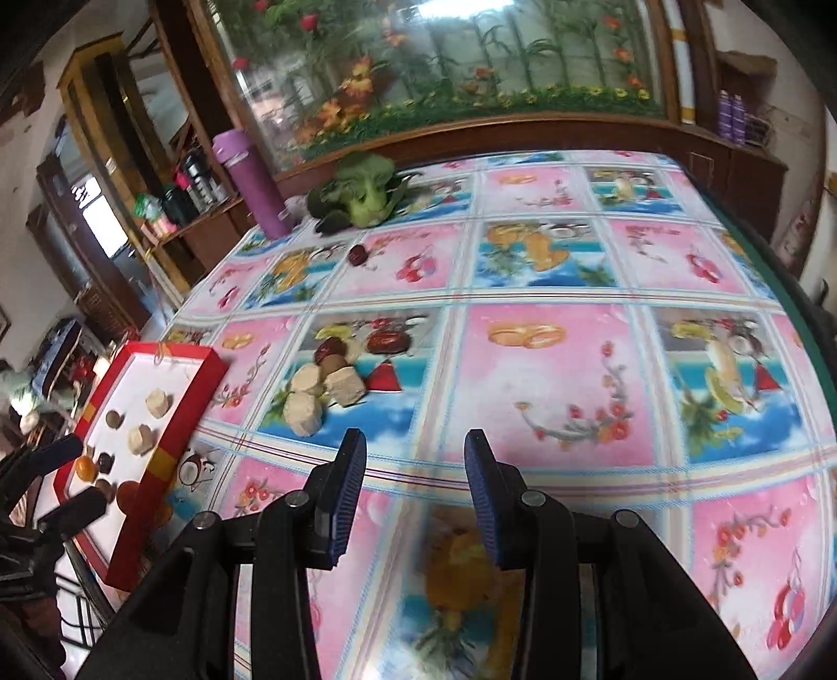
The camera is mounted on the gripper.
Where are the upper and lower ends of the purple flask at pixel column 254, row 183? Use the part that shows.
column 228, row 128 and column 282, row 237

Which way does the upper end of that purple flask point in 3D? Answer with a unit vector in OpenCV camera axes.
[-0.25, -0.67, -0.70]

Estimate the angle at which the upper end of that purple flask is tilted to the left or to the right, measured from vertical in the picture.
27 deg left

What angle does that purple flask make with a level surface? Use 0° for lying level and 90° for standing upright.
89 deg

